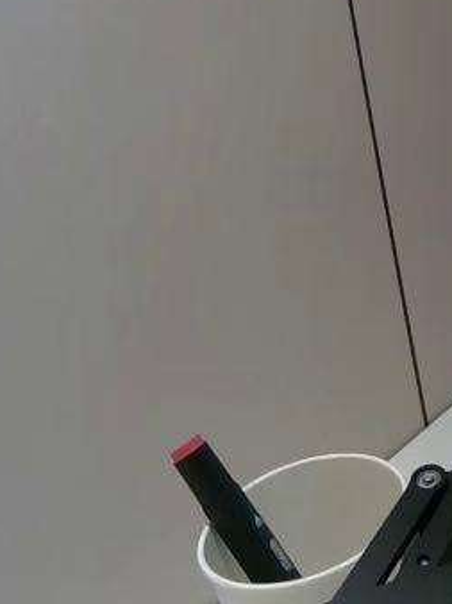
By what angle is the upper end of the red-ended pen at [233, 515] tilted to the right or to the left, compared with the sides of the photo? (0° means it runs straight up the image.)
34 deg to the left.
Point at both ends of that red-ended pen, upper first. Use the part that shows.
[183, 443] and [284, 589]
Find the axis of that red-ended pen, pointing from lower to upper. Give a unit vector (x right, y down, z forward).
(-0.55, -0.82, 0.11)
